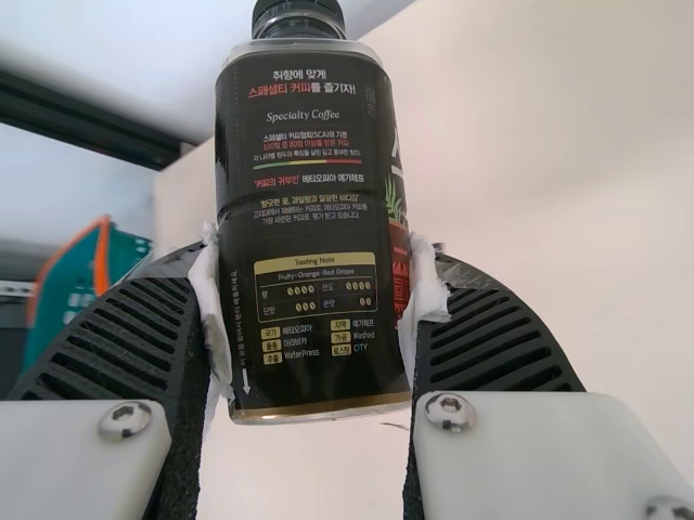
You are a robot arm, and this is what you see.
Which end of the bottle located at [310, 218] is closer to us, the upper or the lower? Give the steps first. Ends: upper [300, 0]; lower [320, 419]
Axis, lower to upper (right, down, forward): [-0.06, -0.99, 0.15]
Result: The lower end
